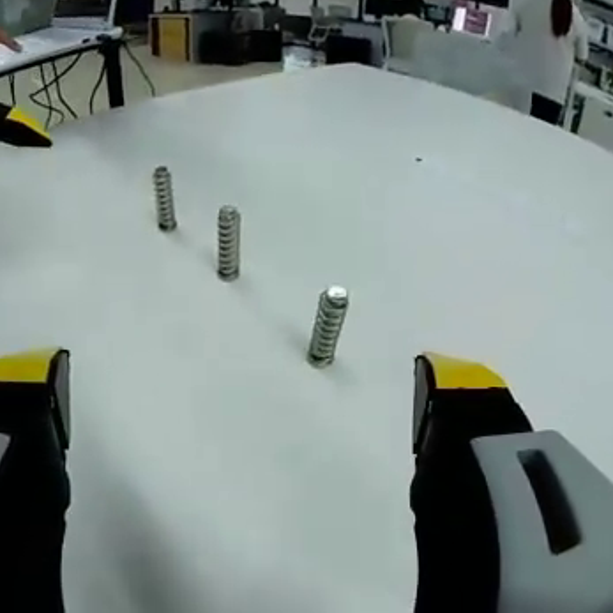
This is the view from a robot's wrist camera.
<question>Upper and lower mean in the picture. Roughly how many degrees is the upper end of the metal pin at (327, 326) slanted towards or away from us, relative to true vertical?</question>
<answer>1° away from us</answer>
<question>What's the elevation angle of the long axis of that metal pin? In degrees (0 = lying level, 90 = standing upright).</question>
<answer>89°</answer>
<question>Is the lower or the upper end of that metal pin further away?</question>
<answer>the lower end</answer>
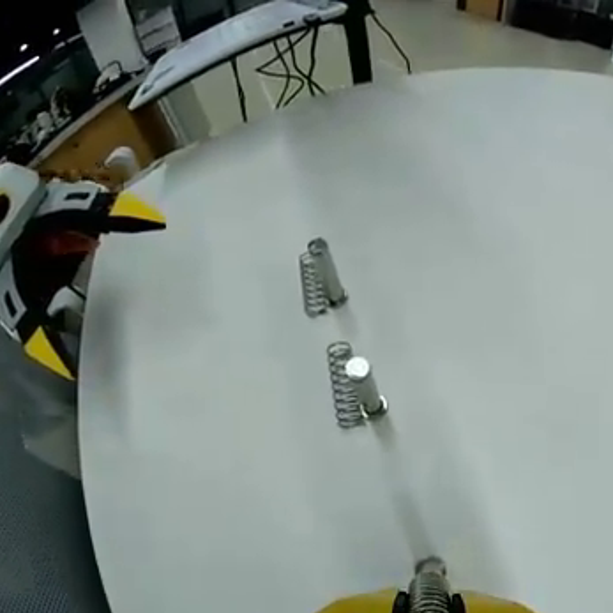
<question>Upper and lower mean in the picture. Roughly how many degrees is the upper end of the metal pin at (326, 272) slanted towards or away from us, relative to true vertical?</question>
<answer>1° towards us</answer>
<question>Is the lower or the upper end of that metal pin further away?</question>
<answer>the lower end</answer>
